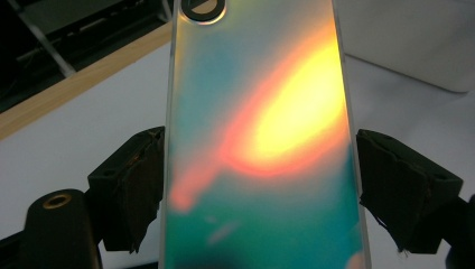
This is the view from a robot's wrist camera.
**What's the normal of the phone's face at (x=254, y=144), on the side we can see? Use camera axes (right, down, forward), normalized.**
(-0.04, -0.18, -0.98)

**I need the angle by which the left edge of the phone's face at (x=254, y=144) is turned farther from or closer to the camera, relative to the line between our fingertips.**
farther by 2 degrees

